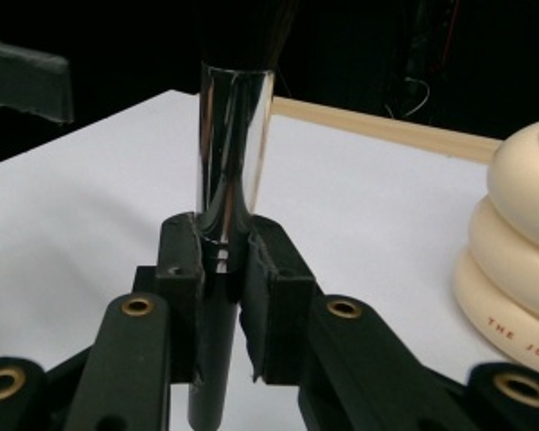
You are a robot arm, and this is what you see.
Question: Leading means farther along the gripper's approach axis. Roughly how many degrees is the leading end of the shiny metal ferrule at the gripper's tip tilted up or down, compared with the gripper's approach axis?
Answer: 75° down.

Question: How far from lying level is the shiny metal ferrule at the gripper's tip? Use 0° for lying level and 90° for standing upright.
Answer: 78°.

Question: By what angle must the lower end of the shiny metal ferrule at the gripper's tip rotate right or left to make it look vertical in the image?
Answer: Turn it 7° right.

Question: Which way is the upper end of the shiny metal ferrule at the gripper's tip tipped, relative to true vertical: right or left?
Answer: Right.

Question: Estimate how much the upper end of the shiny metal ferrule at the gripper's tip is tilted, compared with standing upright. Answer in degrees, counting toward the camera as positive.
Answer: -4

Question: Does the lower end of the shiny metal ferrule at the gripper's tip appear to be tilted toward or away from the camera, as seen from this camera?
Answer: Away from the camera.

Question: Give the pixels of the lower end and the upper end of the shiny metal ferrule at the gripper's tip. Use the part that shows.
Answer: (218,272) and (243,67)

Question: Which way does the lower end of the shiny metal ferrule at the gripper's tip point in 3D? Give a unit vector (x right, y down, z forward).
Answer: [-0.16, 0.85, 0.51]

